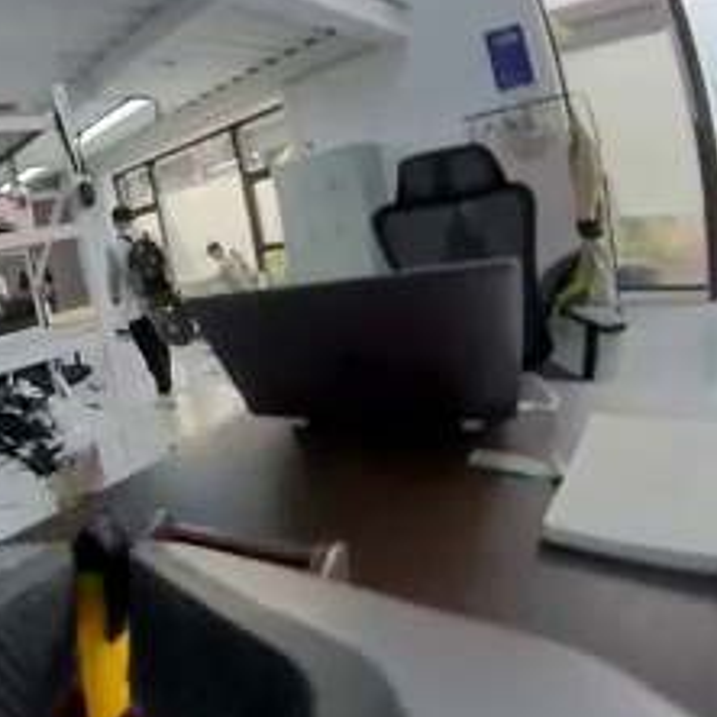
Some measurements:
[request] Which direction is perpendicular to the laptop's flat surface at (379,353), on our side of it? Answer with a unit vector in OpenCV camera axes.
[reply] [-0.11, 0.81, -0.57]
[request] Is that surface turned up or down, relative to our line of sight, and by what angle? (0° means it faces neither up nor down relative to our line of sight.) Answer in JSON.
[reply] {"direction": "down", "degrees": 54}
